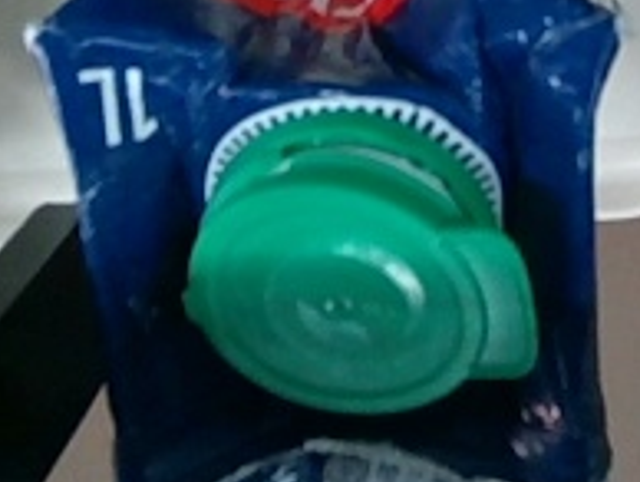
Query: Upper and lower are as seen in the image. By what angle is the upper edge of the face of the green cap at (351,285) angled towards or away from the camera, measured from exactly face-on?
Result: towards the camera by 41°
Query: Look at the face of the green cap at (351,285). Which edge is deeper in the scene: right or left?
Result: the left edge
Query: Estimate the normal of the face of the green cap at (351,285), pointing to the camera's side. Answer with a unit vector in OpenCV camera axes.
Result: x=-0.27, y=0.61, z=-0.75
